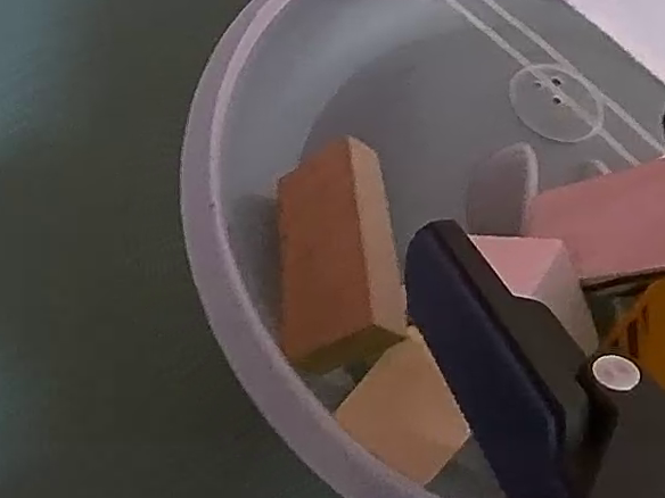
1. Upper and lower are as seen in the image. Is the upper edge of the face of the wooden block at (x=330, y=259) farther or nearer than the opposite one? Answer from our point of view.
Farther.
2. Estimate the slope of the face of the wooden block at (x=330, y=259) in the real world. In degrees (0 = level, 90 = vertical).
47 deg.
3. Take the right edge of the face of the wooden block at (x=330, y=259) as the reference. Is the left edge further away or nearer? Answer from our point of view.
Further away.
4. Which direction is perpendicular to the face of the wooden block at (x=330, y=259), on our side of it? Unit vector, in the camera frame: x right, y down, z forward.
(-0.63, -0.38, -0.68)
